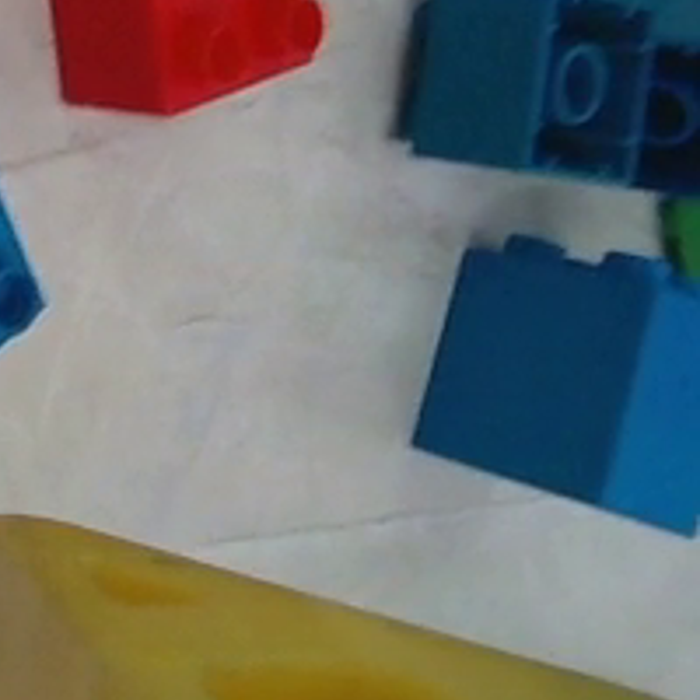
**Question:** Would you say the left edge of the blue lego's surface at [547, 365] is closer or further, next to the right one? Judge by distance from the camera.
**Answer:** Further

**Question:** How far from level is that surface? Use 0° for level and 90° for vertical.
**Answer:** 90 deg

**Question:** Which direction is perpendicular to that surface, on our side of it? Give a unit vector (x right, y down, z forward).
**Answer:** (-0.51, -0.15, -0.85)

